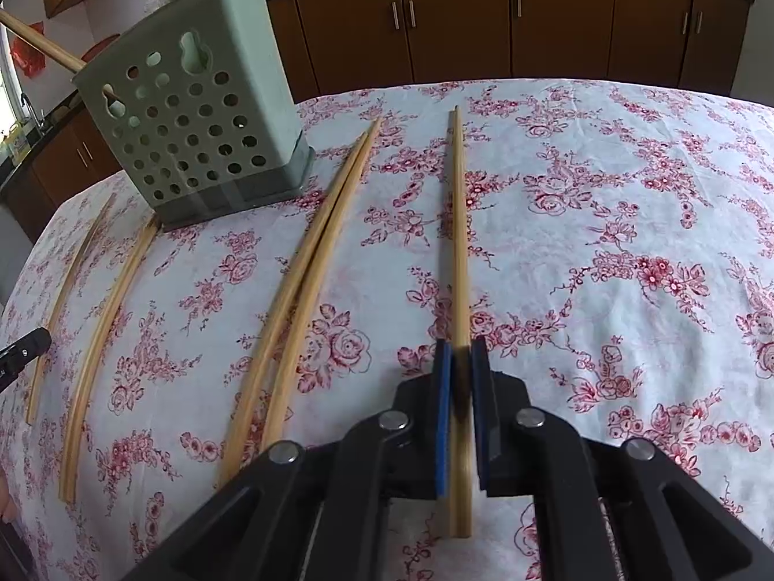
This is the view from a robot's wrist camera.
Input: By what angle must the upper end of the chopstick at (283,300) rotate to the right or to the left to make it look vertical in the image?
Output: turn it to the left by 22 deg
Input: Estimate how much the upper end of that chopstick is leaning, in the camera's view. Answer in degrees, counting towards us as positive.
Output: -33
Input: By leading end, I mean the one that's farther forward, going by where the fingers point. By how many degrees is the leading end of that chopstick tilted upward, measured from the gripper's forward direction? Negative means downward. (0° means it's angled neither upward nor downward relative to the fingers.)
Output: 37
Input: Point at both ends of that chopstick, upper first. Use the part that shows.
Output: (374,122) and (225,488)
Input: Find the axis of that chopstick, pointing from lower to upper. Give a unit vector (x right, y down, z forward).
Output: (0.23, -0.82, 0.52)
